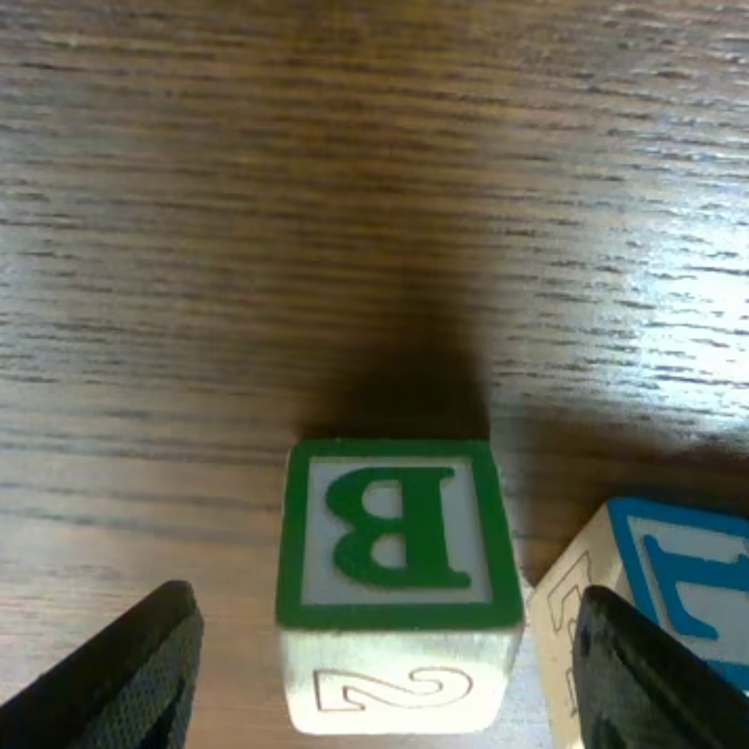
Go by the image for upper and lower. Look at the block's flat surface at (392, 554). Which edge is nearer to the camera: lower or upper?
Lower.

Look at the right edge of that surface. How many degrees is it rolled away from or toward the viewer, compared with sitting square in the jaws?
2 degrees away.

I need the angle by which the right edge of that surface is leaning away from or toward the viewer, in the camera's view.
3 degrees away.

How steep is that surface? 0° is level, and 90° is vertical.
87 degrees.

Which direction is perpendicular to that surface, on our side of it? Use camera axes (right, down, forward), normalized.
(0.02, -0.70, -0.71)

